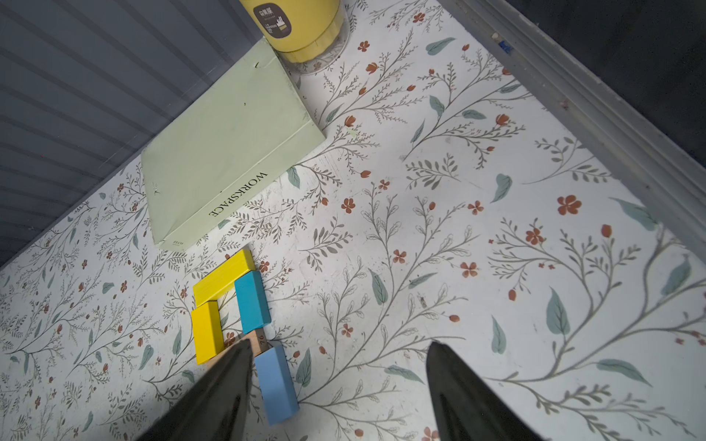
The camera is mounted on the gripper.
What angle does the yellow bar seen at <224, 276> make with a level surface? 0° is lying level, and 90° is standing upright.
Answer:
0 deg.
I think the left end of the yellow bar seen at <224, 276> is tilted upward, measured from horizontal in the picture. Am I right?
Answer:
No.
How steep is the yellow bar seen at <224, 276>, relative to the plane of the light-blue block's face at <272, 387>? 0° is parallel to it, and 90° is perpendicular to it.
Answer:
0 deg.
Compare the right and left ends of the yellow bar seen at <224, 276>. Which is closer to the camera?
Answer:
Right.
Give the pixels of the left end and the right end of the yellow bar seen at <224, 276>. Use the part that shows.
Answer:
<193, 302> and <252, 254>
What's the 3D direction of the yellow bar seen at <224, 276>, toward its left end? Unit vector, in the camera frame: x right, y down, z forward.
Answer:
[-0.81, 0.58, 0.13]
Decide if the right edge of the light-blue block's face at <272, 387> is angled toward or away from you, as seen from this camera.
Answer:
Toward.
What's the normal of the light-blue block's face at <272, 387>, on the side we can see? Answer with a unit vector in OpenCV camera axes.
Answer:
[-0.32, -0.24, -0.92]
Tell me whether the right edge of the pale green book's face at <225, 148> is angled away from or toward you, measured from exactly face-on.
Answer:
Toward.
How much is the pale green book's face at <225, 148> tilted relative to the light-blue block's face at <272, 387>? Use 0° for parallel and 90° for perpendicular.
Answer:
1 deg.
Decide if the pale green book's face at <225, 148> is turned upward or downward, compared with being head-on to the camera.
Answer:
Up.
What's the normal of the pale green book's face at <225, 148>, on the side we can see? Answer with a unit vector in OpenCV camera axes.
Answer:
[-0.33, -0.24, -0.91]
